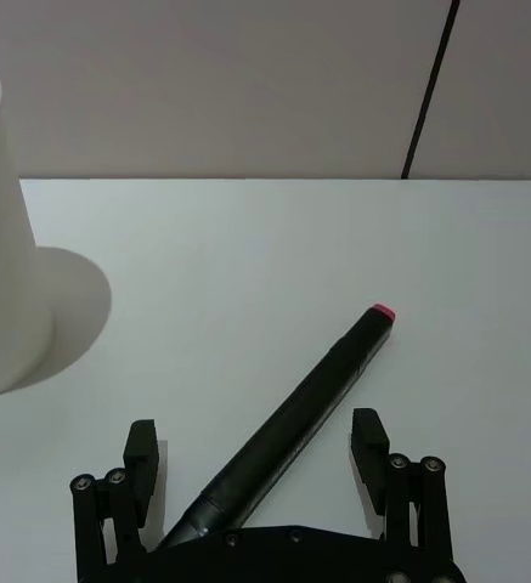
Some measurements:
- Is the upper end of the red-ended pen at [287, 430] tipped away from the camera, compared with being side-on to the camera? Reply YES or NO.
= YES
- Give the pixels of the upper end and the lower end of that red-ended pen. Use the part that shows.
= [391, 310] and [174, 562]
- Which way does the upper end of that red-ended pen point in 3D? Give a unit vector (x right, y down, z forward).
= [0.62, -0.53, 0.58]
